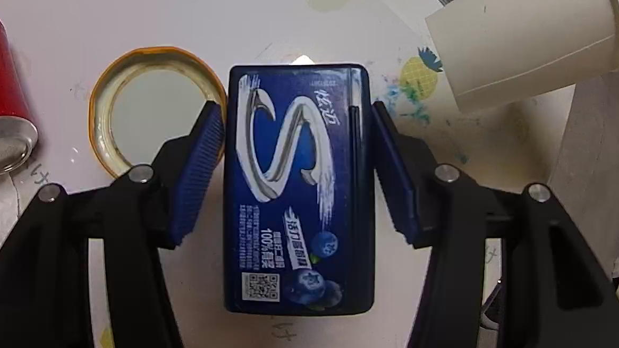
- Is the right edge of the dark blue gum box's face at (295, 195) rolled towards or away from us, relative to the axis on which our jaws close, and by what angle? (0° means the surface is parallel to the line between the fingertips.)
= Towards by 4°
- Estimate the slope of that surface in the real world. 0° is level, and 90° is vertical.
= 14°
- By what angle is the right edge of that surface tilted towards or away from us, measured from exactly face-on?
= Towards by 3°
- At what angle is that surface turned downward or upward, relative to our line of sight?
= Up by 2°
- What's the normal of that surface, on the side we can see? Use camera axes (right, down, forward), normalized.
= [-0.02, -0.10, -0.99]
